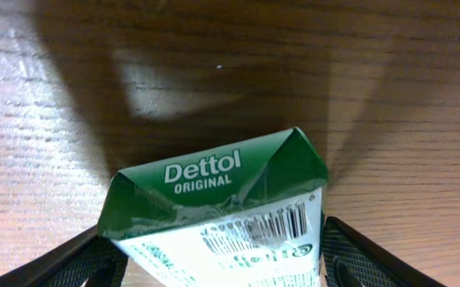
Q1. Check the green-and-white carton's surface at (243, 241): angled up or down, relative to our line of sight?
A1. down

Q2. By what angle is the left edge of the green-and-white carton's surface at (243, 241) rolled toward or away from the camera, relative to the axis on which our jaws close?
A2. toward the camera by 7°

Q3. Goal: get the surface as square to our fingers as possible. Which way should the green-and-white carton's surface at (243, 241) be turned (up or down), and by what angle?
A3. turn it up by 16°

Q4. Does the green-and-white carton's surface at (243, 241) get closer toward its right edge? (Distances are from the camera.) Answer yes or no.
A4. no

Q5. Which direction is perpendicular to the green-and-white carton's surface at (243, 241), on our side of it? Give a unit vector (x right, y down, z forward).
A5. [0.13, 0.65, -0.75]

